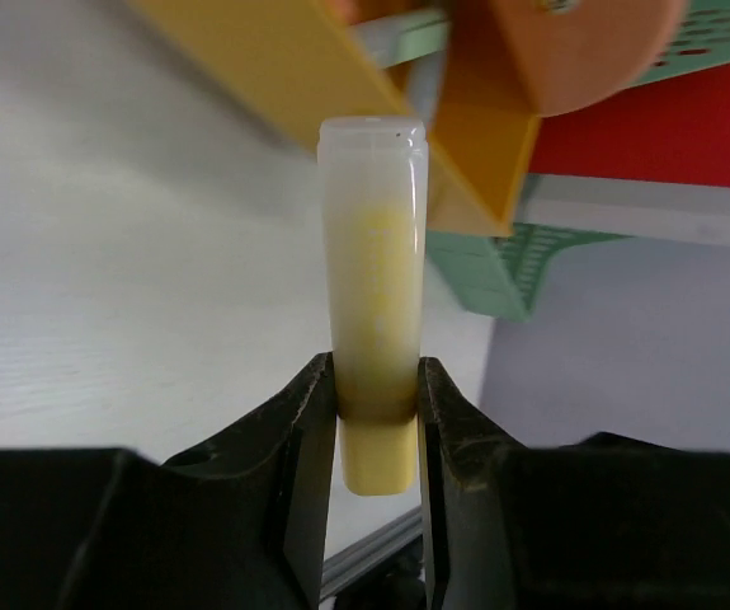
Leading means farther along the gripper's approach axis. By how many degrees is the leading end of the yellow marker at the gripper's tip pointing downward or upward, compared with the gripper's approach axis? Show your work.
Ends: upper (368, 117); lower (379, 496)
Axis, lower to upper (right, down, forward): x=-0.03, y=-0.91, z=-0.42
Fingers: x=0.05, y=-0.77, z=0.64
Result: 65 deg up

